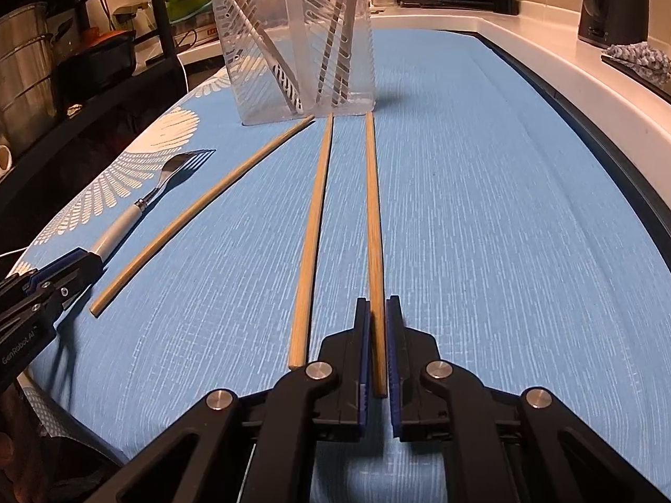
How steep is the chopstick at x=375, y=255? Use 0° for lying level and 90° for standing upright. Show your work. Ends: lower x=382, y=397; upper x=369, y=112
Axis, upper to lower (right, down, forward): [-0.06, 0.71, -0.70]
Up: [-0.16, -0.68, -0.71]
Result: 1°
